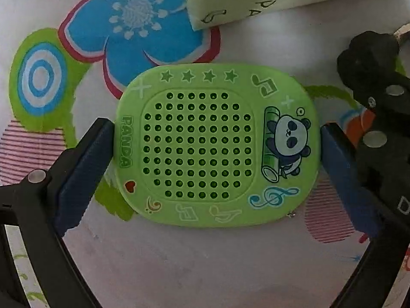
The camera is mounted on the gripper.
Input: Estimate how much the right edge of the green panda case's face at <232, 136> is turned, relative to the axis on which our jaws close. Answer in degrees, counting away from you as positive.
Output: -2
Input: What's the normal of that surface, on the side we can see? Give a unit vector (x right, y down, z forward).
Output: [-0.05, 0.03, -1.00]
